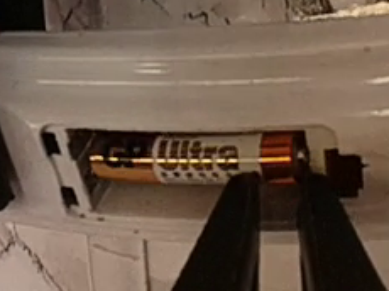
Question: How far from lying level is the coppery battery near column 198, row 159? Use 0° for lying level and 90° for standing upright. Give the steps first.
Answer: Ends: right column 308, row 152; left column 88, row 159
Axis, left to right (right, down, forward): [0.90, -0.04, -0.43]
Up: [-0.53, 0.21, -0.82]
Result: 8°

